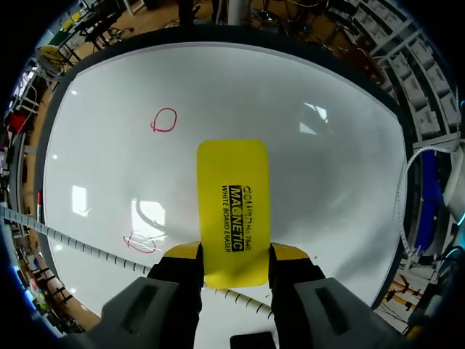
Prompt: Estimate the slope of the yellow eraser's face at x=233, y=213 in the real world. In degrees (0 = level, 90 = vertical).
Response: 6°

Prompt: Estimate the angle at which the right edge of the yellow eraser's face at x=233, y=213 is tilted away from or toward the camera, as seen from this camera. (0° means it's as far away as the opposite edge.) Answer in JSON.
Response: {"direction": "away", "degrees": 4}

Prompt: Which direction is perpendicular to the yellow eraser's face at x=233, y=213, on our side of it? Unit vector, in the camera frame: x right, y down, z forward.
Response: [0.06, -0.18, -0.98]

